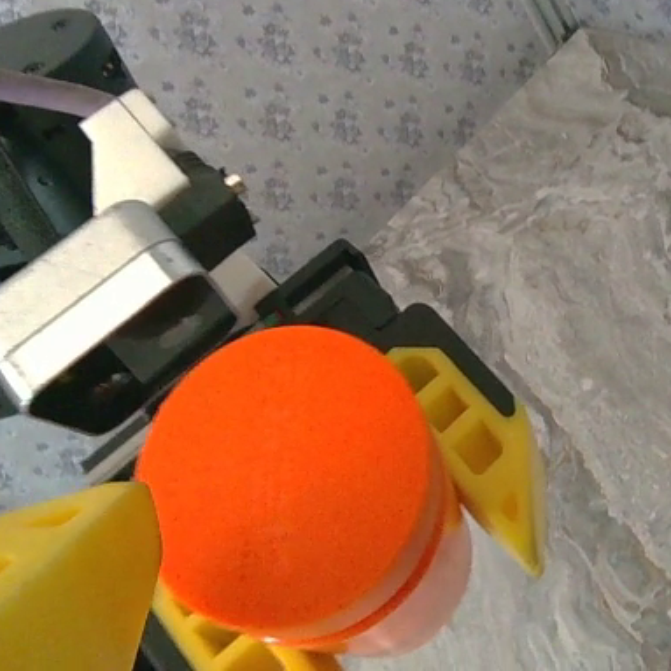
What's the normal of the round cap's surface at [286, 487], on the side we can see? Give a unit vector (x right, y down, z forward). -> (-0.17, -0.38, -0.91)
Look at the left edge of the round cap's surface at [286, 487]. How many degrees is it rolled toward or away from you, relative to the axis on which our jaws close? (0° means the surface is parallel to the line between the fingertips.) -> 3 deg away
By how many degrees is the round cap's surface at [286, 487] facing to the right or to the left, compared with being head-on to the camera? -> 14 deg left
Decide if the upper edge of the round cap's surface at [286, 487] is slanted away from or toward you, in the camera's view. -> away
